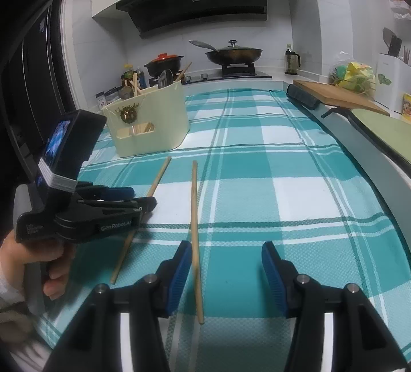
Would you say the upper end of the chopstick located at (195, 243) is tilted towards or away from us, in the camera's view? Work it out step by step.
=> Ends: upper (194, 160); lower (201, 324)
Axis, lower to upper (right, down, forward): [-0.05, -0.63, 0.77]
Result: Away from us
